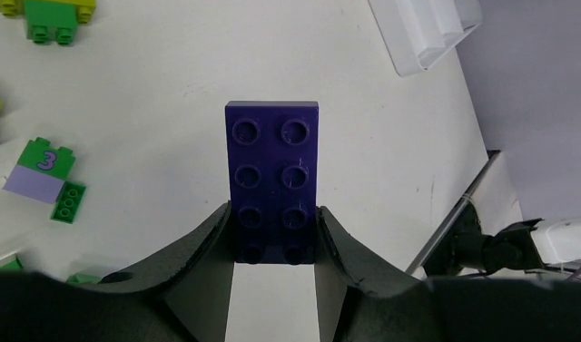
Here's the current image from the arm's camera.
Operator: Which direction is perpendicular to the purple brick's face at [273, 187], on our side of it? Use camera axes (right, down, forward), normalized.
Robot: (-0.02, 0.36, -0.93)
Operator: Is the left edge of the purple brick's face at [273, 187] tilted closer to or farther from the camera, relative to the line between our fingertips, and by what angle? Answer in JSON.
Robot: {"direction": "none", "degrees": 0}
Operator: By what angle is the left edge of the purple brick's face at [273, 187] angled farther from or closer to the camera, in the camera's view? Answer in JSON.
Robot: {"direction": "farther", "degrees": 4}
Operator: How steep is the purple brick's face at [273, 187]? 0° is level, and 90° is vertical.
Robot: 44 deg.
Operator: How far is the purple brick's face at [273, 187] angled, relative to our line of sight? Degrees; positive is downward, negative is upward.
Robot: 24
